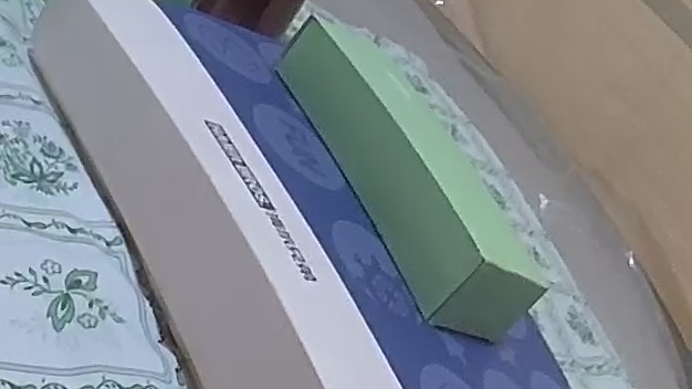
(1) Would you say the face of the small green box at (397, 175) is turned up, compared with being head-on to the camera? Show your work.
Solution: Normal (right, down, forward): [-0.62, -0.23, -0.75]
Result: Yes
